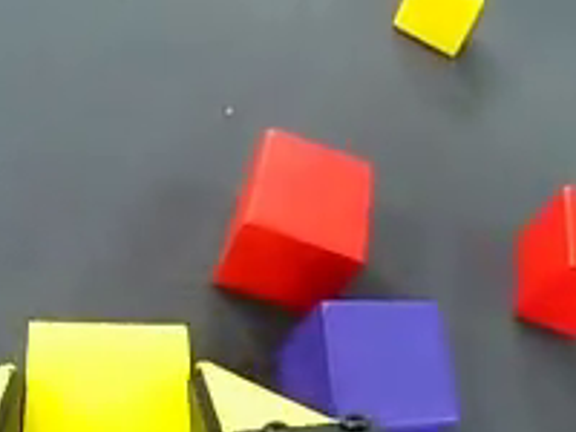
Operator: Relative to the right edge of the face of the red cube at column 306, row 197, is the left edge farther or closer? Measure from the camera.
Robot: Closer
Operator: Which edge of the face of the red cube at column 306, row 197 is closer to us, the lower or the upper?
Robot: Lower
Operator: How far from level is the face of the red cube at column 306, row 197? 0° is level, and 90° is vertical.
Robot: 2°
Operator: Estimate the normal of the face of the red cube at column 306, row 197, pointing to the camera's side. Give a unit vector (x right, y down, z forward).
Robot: (0.29, -0.52, -0.81)
